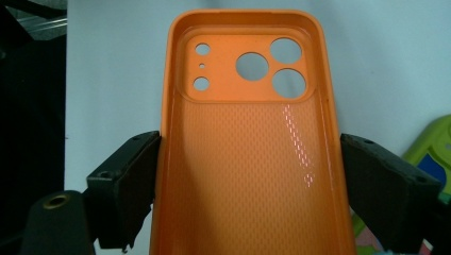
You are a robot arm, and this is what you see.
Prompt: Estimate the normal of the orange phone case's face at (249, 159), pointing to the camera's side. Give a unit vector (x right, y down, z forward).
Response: [0.01, -0.31, -0.95]

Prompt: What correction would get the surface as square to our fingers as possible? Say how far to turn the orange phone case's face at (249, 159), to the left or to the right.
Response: 0°.

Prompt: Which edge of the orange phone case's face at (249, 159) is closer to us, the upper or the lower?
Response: Lower.

